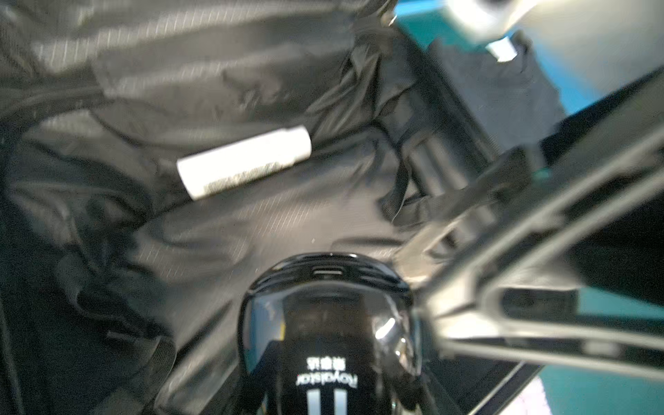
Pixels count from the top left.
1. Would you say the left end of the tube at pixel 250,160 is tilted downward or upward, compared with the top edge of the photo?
Down.
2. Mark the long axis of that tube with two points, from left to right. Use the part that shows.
182,183 and 310,139
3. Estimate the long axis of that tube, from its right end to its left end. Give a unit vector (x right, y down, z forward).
x=-0.89, y=0.36, z=-0.29
